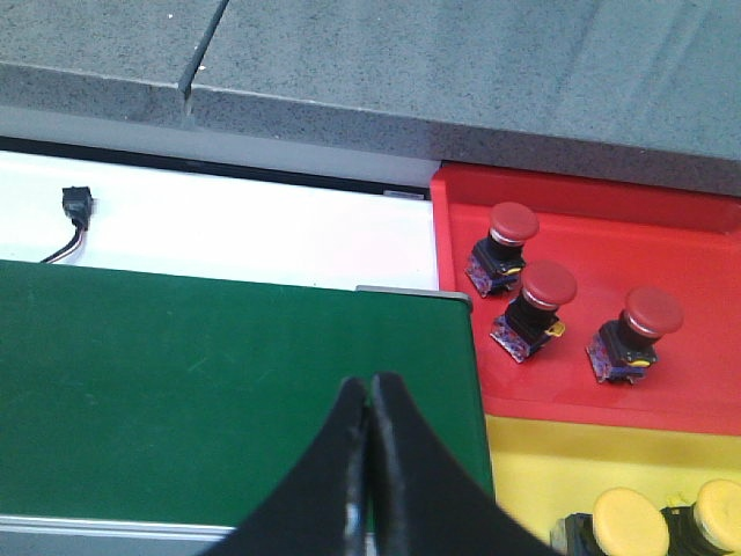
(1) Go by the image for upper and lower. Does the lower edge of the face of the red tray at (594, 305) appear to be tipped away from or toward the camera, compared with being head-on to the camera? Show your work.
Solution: Normal (right, down, forward): x=0.12, y=-0.64, z=-0.76
Result: Toward.
